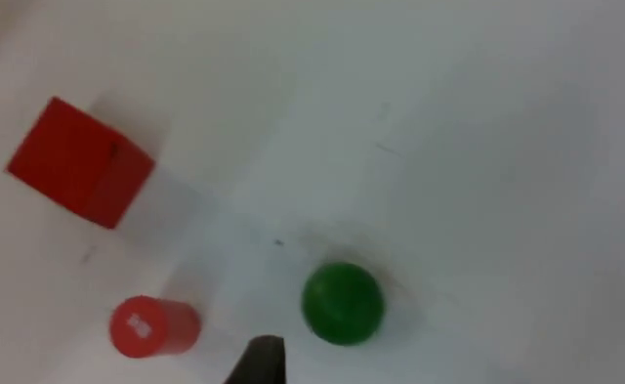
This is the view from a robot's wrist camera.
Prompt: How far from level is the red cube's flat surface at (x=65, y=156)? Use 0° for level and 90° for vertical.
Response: 2°

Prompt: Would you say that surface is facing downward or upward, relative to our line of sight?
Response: up

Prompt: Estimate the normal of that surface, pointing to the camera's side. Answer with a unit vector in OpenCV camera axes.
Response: (-0.07, -0.24, -0.97)

